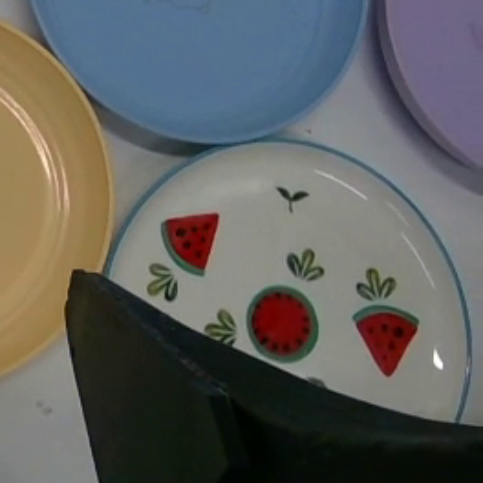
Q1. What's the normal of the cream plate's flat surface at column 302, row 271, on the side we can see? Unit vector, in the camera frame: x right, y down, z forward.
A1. (0.52, -0.08, -0.85)

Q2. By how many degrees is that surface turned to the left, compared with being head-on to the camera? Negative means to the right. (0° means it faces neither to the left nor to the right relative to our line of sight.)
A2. -35

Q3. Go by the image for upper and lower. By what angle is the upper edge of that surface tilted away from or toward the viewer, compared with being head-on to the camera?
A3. 4 deg away

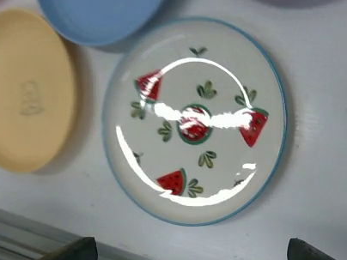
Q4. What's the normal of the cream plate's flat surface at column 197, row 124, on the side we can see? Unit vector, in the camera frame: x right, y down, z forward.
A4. (-0.47, -0.06, -0.88)

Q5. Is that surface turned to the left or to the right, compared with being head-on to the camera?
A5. Left

